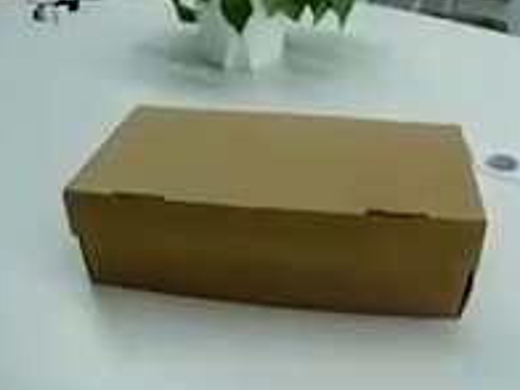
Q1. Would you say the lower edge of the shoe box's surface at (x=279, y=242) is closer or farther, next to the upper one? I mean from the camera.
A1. Farther

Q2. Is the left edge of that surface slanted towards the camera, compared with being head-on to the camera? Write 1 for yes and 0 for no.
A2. 0

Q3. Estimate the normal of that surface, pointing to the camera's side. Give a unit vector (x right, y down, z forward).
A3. x=-0.19, y=0.56, z=-0.81

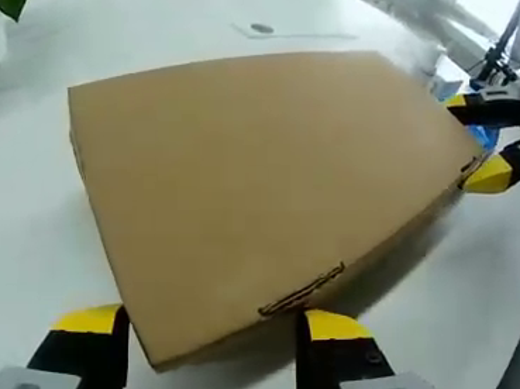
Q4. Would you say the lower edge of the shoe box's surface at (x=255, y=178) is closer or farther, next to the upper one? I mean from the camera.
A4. Closer

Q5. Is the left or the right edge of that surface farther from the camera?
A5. Right

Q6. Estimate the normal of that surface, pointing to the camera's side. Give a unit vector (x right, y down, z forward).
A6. x=0.23, y=-0.57, z=-0.79

